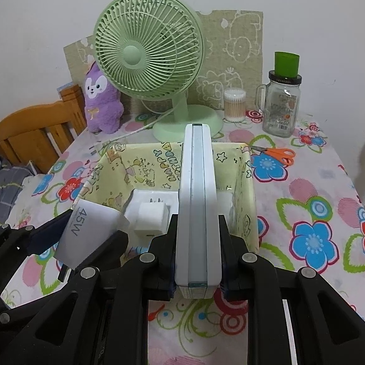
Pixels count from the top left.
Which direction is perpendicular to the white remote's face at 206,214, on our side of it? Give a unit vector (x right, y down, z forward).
(-0.07, -0.67, -0.74)
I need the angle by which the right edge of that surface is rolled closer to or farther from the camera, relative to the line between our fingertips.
closer to the camera by 1 deg
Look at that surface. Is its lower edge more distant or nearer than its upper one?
nearer
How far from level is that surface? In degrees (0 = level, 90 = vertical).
5 deg
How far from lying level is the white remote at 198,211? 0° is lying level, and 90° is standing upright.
1 deg
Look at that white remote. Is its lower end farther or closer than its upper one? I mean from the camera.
closer
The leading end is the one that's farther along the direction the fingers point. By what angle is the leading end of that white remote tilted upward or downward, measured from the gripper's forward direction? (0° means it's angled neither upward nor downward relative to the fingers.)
upward by 30 deg
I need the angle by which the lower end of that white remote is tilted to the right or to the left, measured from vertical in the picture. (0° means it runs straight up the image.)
0 deg
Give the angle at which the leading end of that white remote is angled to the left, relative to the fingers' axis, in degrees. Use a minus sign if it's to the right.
0
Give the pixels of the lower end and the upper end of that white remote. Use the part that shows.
198,298 and 197,123
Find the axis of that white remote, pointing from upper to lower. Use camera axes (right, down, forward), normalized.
(-0.05, 0.74, -0.67)
